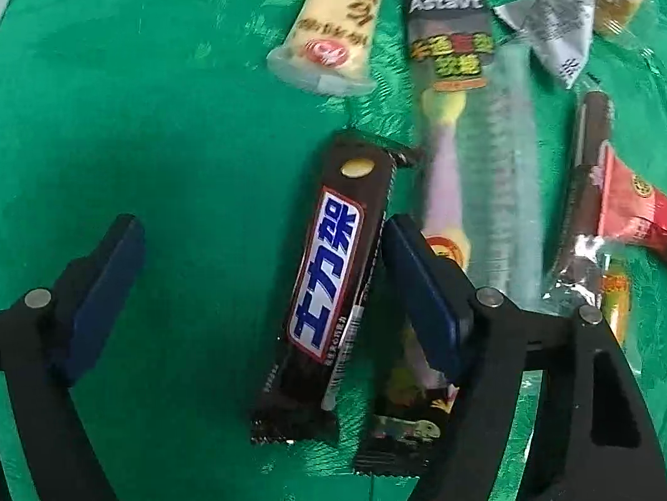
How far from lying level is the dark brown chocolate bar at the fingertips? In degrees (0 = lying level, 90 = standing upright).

5 deg.

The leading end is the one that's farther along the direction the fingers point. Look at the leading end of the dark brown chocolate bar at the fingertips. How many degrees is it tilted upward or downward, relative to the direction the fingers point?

Up by 54 deg.

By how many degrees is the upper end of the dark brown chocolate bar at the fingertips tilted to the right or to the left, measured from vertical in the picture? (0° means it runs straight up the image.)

Right by 15 deg.

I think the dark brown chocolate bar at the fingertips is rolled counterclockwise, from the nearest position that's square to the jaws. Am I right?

No.

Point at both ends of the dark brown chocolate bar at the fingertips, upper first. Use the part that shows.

(364,133) and (280,449)

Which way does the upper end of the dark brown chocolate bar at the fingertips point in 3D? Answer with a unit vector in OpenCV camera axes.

x=0.22, y=-0.97, z=0.07

